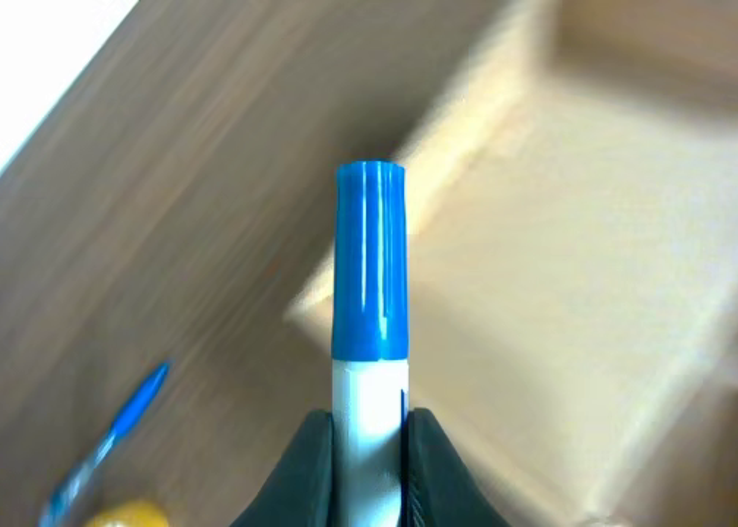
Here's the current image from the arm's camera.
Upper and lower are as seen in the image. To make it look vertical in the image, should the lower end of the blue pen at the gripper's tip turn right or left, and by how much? 0°.
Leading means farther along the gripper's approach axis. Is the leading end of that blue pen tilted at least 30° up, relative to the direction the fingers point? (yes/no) Yes.
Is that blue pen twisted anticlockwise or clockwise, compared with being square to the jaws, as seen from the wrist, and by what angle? Anticlockwise by 1°.
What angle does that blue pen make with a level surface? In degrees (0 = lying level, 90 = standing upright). 0°.
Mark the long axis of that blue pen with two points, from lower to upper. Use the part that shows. (370, 526) and (369, 161)
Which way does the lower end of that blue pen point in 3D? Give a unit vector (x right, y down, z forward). x=0.00, y=0.98, z=-0.19
